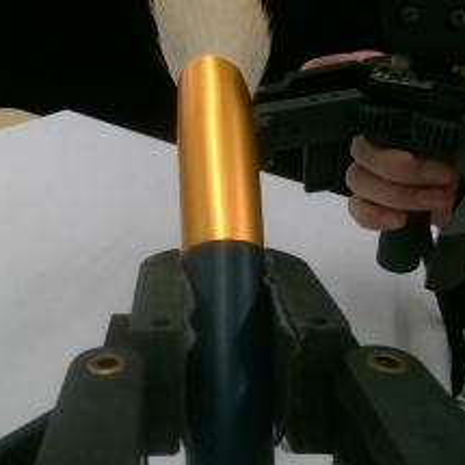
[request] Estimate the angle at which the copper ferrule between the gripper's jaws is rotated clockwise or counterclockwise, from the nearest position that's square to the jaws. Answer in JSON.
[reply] {"direction": "counterclockwise", "degrees": 4}
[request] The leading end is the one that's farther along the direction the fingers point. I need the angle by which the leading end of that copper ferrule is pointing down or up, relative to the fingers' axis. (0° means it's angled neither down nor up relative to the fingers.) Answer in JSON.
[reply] {"direction": "up", "degrees": 51}
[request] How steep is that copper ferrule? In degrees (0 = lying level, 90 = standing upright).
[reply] 35 degrees
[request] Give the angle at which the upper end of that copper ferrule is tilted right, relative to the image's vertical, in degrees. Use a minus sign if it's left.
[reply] -6
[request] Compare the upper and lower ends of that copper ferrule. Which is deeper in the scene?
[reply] upper
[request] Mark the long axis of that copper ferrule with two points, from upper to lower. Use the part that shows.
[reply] (209, 57) and (229, 248)
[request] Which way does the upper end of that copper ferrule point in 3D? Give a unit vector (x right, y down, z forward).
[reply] [-0.10, -0.90, 0.42]
